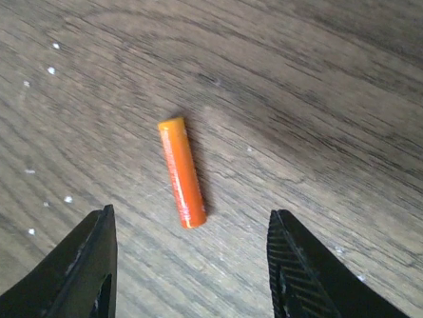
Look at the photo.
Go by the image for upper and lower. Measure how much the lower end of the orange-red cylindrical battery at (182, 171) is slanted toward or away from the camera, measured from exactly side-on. 6 deg away from the camera
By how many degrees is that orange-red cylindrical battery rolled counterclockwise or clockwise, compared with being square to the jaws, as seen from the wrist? 16 deg counterclockwise
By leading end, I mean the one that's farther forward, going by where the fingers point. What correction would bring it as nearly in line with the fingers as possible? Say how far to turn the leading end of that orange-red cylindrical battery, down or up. turn it 61 deg down
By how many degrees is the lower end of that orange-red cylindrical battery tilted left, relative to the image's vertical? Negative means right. -13
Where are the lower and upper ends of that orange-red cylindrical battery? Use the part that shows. (195, 226) and (169, 119)
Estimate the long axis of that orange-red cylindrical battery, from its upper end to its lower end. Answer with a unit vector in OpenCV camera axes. (0.23, 0.97, 0.09)
